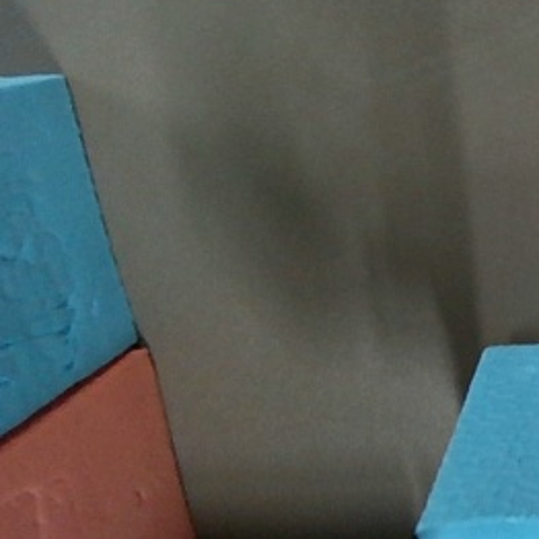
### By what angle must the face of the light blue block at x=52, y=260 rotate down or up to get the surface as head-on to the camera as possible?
turn it 1° down

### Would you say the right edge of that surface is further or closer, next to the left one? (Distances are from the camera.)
further

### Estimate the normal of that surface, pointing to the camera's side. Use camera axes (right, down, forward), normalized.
[0.88, -0.01, -0.48]

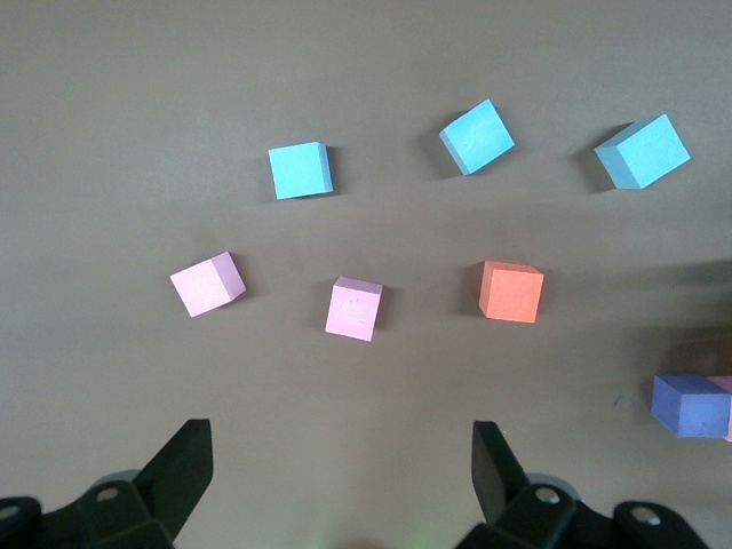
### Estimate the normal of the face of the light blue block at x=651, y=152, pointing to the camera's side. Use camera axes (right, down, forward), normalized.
[-0.08, 0.21, -0.97]

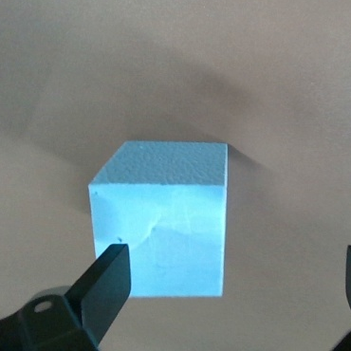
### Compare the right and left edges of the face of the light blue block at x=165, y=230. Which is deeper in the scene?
the left edge

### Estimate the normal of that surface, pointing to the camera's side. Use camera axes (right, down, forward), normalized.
[-0.15, 0.40, -0.90]

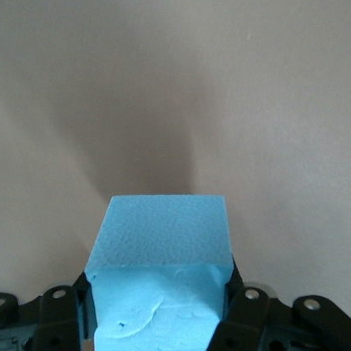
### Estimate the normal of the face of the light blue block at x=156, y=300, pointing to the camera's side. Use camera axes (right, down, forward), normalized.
[0.02, 0.24, -0.97]

